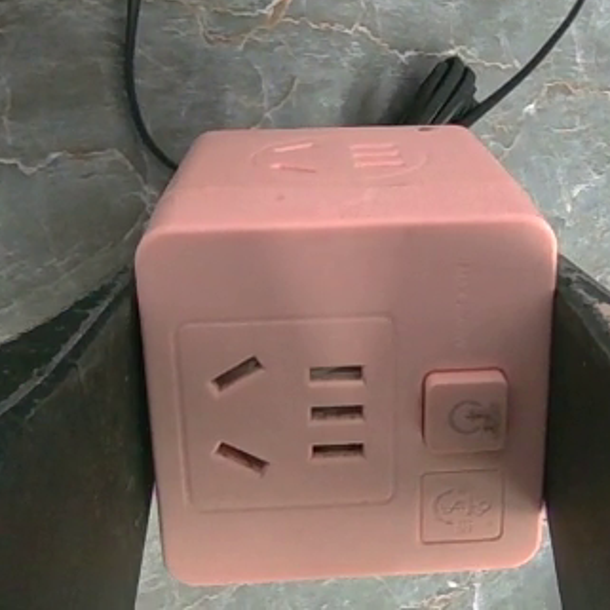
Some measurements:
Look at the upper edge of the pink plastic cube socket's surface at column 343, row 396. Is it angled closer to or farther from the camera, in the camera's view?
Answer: closer to the camera
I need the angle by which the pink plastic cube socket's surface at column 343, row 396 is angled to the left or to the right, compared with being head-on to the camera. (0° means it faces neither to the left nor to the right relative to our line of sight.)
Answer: to the right by 3°
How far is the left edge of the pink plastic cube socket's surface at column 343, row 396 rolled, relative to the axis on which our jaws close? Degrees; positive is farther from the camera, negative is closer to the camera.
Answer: -4
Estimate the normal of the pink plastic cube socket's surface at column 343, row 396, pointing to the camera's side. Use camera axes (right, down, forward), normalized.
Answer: (0.00, 0.39, -0.92)
